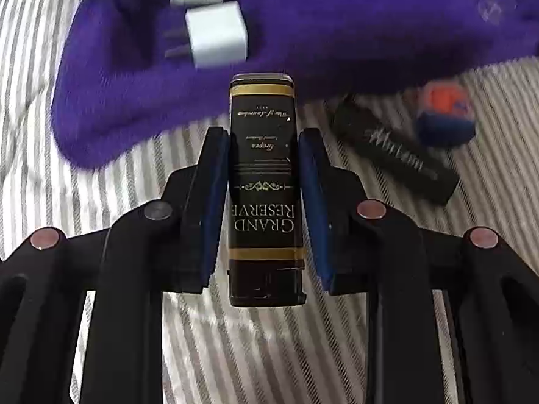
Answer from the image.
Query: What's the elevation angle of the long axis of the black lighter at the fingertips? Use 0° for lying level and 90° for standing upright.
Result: 6°
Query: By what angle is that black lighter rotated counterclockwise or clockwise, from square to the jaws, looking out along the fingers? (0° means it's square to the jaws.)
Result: 0°
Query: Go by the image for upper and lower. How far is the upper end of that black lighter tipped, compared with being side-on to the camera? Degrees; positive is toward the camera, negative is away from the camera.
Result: -6
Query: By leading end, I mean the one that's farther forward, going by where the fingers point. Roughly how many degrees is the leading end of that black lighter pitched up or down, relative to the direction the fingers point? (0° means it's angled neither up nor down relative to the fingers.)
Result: 47° up
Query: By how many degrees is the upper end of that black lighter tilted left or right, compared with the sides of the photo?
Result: 0°
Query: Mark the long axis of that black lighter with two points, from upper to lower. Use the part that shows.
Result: (264, 74) and (264, 306)
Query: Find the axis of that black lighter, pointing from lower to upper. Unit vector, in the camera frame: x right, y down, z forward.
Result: [0.00, -1.00, 0.06]
